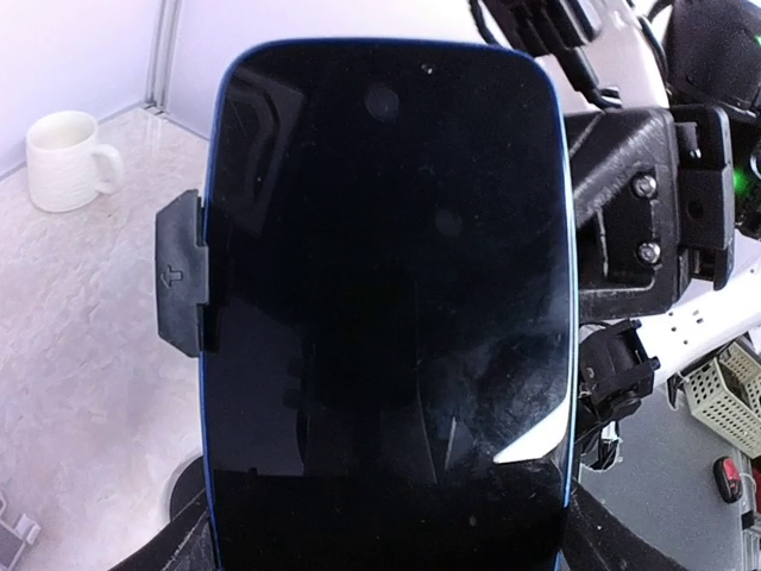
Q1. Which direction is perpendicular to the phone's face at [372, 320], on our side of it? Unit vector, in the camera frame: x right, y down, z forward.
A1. [0.02, -0.05, -1.00]

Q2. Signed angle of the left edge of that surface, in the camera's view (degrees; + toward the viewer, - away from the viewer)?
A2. 0

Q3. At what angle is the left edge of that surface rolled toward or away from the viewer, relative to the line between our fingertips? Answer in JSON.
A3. {"direction": "toward", "degrees": 2}

